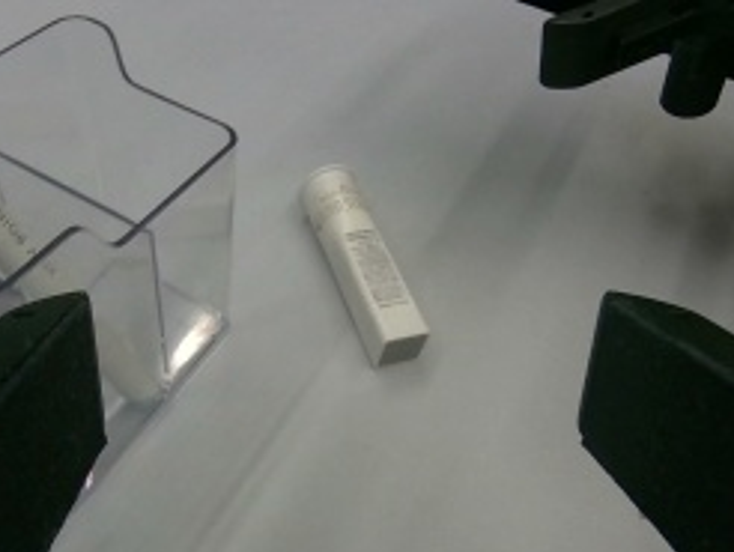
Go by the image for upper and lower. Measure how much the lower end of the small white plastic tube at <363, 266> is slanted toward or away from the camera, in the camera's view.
34 deg toward
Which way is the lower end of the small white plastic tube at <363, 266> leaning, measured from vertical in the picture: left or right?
right
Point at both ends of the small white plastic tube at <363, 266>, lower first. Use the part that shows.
<404, 361> and <321, 168>
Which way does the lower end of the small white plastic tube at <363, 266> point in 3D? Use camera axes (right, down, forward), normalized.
x=0.34, y=0.77, z=-0.54
